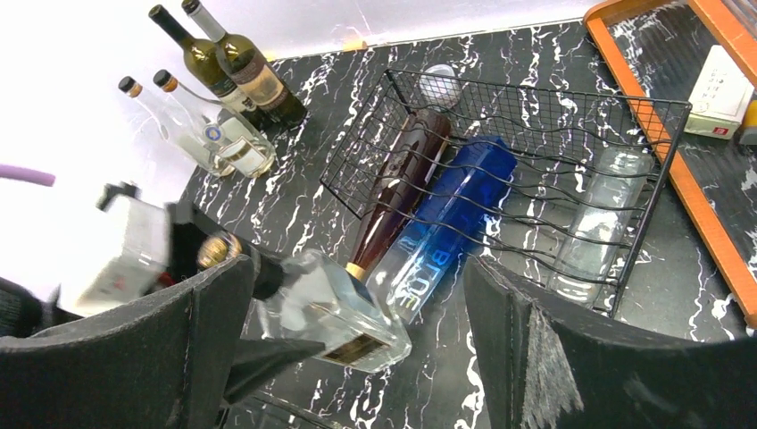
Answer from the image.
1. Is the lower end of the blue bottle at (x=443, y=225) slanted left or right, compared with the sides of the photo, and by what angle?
34 deg left.
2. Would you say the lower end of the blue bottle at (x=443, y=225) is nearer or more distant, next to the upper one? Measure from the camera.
Nearer.
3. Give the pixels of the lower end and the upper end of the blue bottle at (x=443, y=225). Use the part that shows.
(x=387, y=309) and (x=501, y=138)
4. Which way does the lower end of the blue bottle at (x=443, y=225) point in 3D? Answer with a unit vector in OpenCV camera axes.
[-0.57, 0.81, -0.17]
